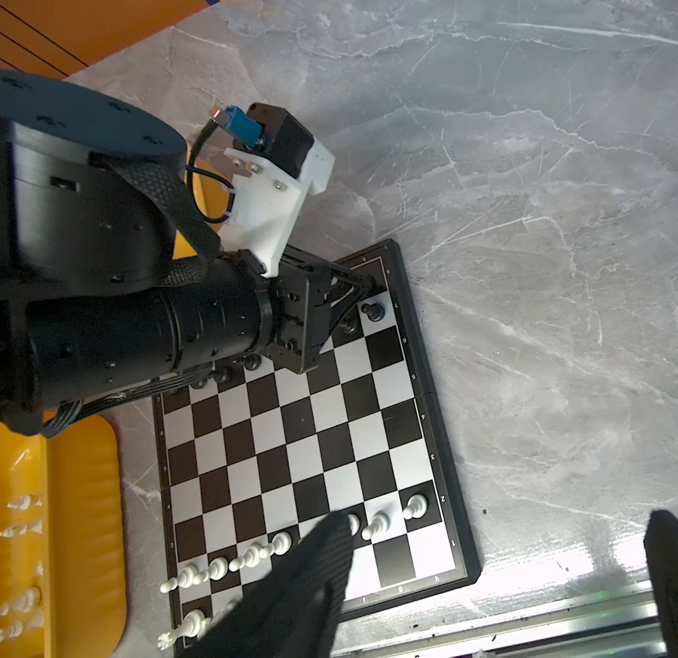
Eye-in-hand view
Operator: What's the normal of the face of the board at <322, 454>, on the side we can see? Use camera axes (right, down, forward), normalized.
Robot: (-0.55, -0.16, -0.82)
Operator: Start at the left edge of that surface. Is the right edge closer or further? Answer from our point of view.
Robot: Closer.
